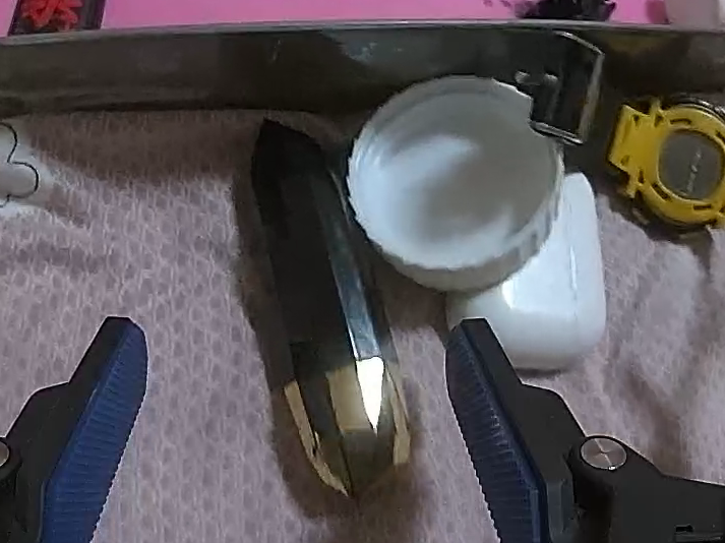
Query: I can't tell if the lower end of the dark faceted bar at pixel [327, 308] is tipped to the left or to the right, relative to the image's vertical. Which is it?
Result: right
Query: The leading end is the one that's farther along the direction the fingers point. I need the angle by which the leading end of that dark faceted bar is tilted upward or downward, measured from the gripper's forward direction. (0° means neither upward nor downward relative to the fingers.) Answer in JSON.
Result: {"direction": "up", "degrees": 44}
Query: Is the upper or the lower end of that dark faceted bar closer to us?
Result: the lower end
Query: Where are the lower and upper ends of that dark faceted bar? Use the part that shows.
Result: [369, 495] and [285, 119]
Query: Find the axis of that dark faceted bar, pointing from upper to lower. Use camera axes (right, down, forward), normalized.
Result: [0.23, 0.92, -0.33]
